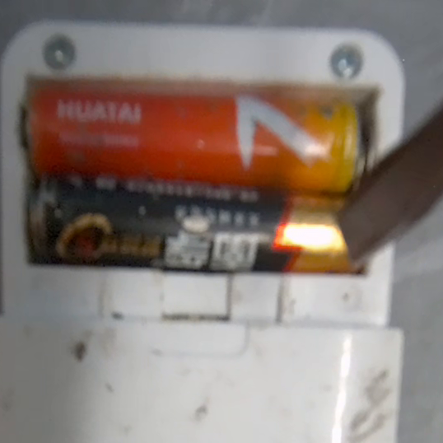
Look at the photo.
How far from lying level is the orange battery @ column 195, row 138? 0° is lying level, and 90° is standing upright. 8°
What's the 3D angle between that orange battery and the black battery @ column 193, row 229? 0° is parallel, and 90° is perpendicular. 1°
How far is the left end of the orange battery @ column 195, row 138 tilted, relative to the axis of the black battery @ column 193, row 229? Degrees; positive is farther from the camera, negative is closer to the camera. 0
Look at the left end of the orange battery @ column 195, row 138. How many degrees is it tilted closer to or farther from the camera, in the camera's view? 1° closer
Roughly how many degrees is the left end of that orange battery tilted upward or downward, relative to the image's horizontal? 4° up
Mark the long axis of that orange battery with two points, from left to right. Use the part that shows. column 23, row 125 and column 366, row 150
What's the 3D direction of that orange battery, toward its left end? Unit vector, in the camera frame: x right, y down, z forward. [-1.00, -0.07, -0.06]
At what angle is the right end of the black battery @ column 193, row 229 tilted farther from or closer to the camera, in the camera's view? 1° farther
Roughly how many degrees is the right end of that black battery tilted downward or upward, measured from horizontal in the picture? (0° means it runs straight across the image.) 3° down
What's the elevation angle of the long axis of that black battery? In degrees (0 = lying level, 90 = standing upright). 8°
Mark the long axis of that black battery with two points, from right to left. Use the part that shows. column 357, row 238 and column 28, row 220
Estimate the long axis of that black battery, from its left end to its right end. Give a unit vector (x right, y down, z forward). [1.00, 0.06, 0.06]
